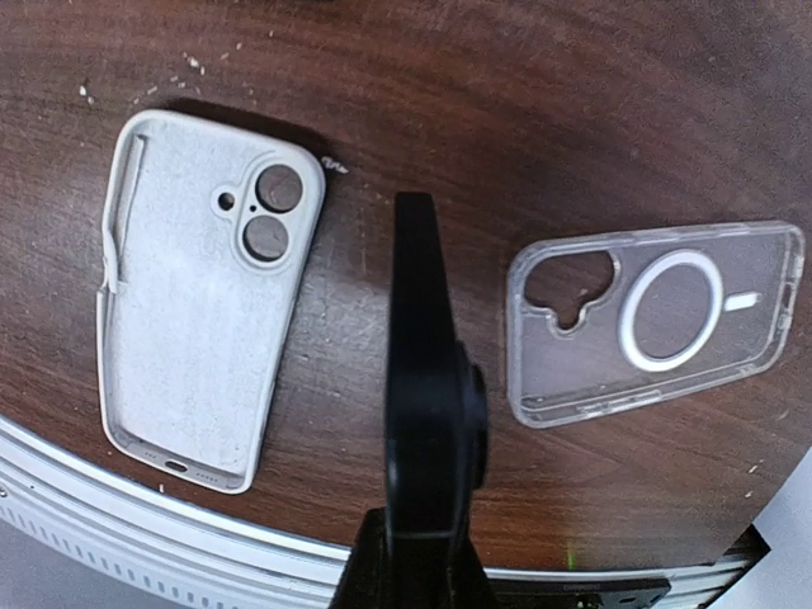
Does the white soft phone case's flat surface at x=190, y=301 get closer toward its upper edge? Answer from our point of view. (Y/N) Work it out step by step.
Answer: Normal (right, down, forward): (0.04, 0.37, -0.93)
Result: Y
